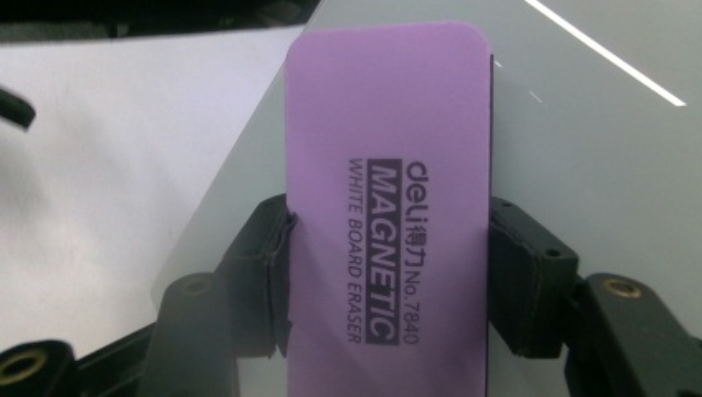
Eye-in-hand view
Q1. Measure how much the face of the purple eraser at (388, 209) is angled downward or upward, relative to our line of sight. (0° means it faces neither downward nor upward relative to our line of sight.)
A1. Downward by 3°.

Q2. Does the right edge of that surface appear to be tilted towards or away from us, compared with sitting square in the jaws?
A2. Towards us.

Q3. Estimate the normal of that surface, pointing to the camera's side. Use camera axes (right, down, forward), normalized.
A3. [-0.16, 0.02, -0.99]

